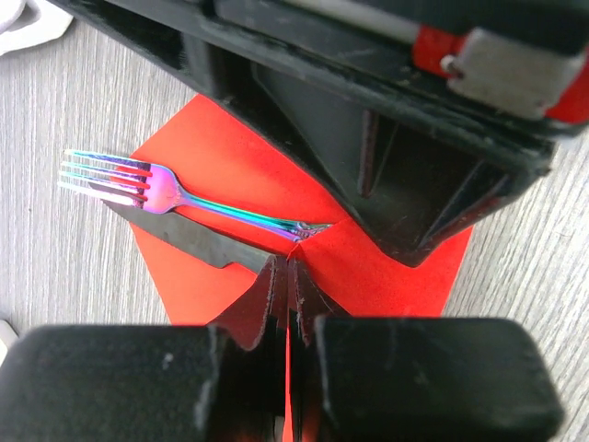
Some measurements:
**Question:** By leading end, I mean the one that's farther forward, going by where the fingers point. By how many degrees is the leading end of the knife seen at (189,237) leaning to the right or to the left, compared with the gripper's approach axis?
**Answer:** 59° to the left

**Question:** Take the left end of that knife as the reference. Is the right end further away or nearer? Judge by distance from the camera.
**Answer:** Nearer

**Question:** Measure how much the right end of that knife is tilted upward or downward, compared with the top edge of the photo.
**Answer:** 21° downward

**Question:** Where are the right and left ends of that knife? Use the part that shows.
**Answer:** (267,267) and (102,203)

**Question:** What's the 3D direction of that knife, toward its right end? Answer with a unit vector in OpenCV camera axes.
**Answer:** [0.85, 0.25, -0.46]

